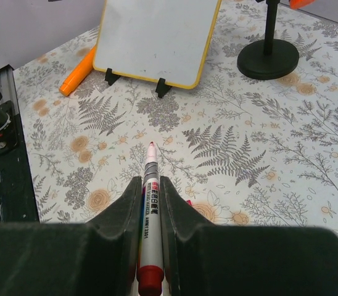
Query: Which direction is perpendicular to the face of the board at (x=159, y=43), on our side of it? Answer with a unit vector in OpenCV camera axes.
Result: (-0.49, 0.01, -0.87)
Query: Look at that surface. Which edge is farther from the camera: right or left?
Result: left
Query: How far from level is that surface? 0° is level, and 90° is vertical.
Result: 38 deg
